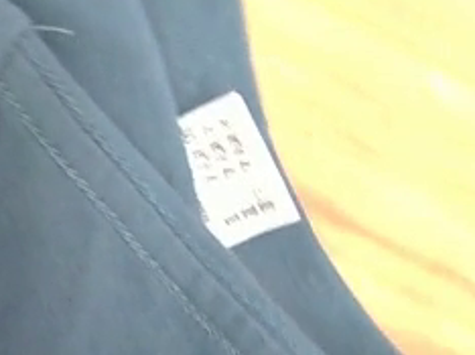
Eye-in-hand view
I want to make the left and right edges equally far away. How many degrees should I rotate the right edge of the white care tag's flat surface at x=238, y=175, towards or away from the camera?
turn it towards the camera by 28°
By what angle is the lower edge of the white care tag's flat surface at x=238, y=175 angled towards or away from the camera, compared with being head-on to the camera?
towards by 7°
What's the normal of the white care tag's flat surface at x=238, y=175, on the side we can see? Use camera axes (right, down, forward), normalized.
[0.46, -0.11, -0.88]
